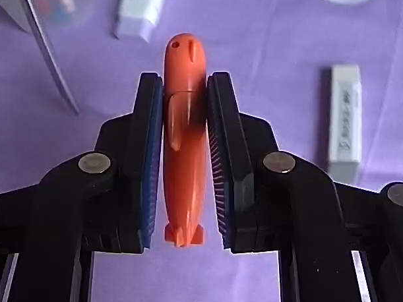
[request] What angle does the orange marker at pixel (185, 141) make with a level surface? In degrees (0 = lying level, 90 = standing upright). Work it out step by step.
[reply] Ends: upper (185, 33); lower (185, 246)
Axis, lower to upper (right, down, forward): [0.00, -0.99, -0.14]
Up: [-0.17, -0.27, -0.95]
Result: 23°
